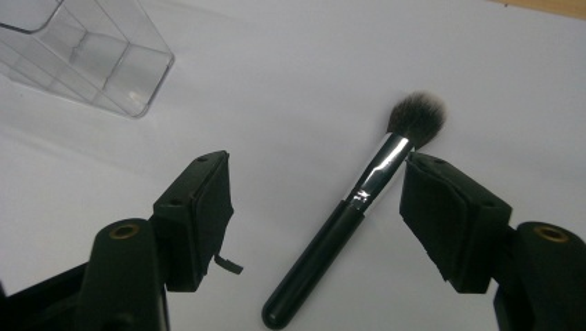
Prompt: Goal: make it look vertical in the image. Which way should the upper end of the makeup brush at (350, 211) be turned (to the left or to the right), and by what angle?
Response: Turn it left by 36°.

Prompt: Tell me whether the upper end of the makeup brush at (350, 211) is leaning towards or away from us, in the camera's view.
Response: Away.

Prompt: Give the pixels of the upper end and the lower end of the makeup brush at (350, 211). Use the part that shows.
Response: (433, 96) and (267, 326)

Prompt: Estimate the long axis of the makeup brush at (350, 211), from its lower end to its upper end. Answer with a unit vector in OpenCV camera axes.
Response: x=0.61, y=-0.78, z=0.14

